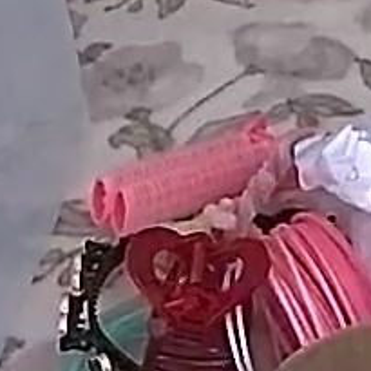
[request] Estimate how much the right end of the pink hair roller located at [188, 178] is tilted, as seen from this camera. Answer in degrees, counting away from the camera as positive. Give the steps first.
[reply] Ends: right [284, 139]; left [91, 217]
Axis, left to right (right, down, forward): [0.76, -0.31, 0.58]
Result: 36
